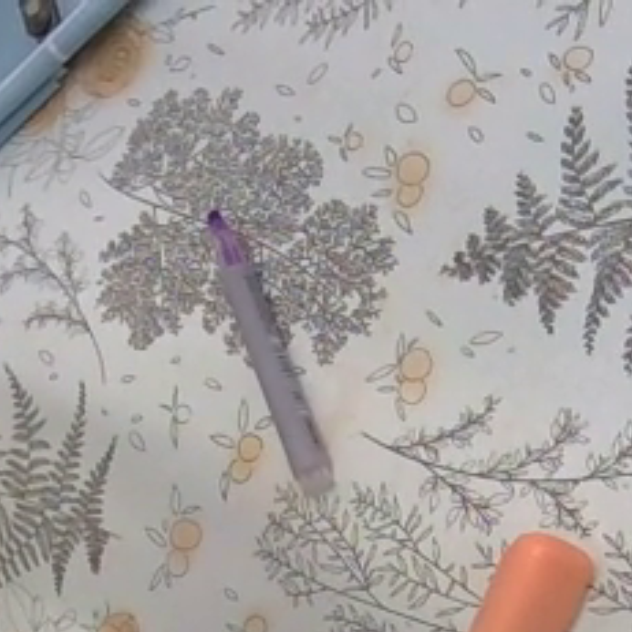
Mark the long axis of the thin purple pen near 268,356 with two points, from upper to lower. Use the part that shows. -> 212,211 and 321,493
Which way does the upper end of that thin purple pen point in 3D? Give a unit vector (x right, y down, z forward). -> [-0.34, -0.79, 0.52]
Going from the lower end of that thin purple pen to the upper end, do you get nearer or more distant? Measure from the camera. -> more distant
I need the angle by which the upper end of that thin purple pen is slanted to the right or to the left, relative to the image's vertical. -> to the left by 21 deg
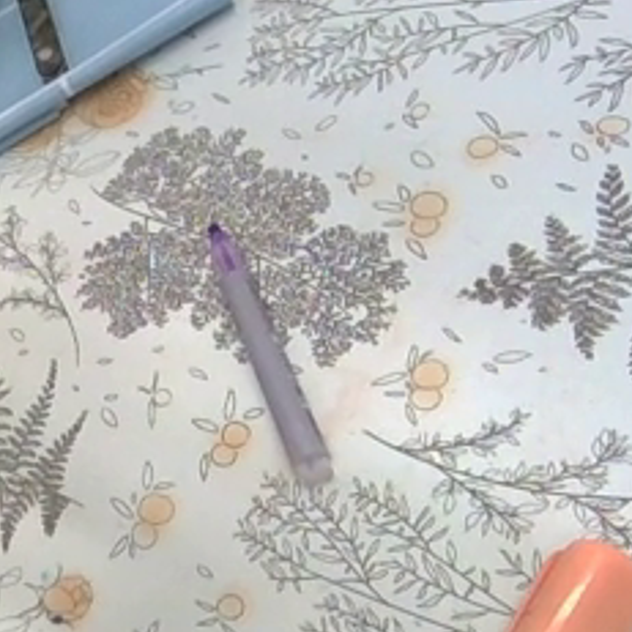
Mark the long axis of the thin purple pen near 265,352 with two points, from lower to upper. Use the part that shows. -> 321,483 and 211,225
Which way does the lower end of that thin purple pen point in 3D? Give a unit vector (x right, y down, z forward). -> [0.35, 0.80, -0.49]
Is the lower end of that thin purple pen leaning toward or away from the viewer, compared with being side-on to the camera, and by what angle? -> toward the viewer by 29 deg
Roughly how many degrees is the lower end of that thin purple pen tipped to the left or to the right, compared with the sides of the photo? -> to the right by 23 deg
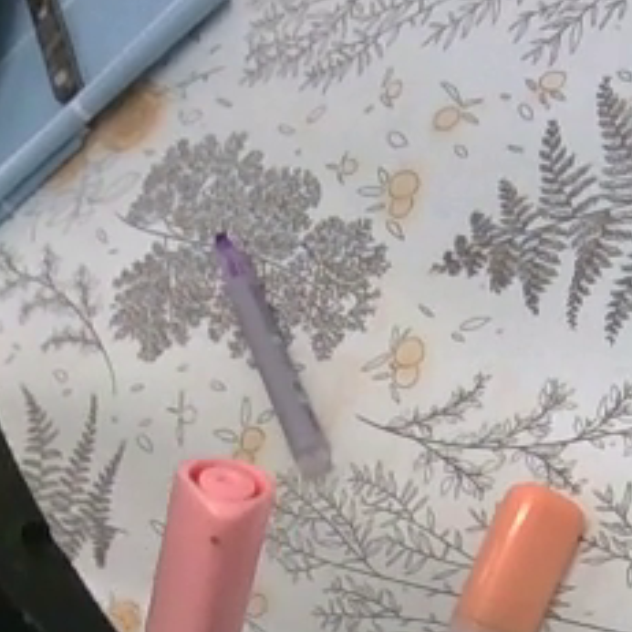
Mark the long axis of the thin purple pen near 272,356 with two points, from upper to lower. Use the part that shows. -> 220,234 and 321,474
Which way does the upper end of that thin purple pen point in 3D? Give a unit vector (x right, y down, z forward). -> [-0.35, -0.72, 0.60]
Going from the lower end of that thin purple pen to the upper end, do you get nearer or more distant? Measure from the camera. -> more distant
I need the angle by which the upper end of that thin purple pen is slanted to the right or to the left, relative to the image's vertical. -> to the left by 23 deg
